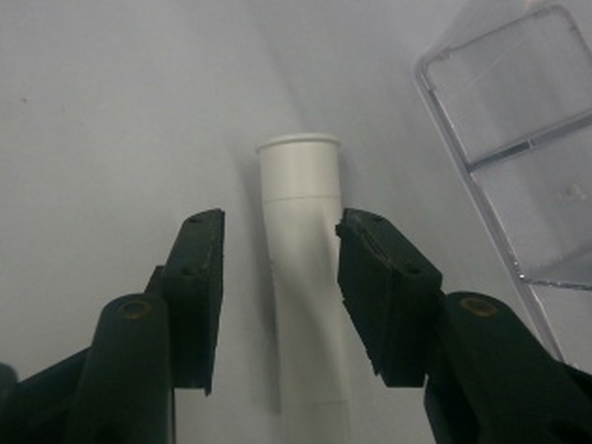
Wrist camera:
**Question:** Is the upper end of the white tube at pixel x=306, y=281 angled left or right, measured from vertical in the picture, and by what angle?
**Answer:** 5° left

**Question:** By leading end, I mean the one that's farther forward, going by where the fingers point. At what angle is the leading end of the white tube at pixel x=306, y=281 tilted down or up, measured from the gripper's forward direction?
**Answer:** 69° up

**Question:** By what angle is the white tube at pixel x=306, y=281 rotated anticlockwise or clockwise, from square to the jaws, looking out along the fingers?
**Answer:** 5° anticlockwise

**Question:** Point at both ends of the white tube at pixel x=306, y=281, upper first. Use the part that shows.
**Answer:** x=293, y=135 and x=321, y=443

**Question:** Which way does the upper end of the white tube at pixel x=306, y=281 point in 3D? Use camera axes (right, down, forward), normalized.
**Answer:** x=-0.09, y=-1.00, z=0.04

